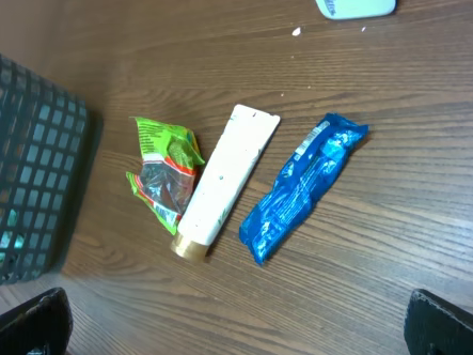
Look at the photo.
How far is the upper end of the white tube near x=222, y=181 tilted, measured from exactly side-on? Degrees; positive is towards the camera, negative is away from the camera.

-5

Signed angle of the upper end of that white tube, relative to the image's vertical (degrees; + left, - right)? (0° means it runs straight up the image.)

-29

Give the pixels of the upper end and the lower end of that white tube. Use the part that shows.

x=262, y=108 and x=181, y=256

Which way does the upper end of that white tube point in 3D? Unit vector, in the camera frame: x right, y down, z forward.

[0.47, -0.87, 0.11]

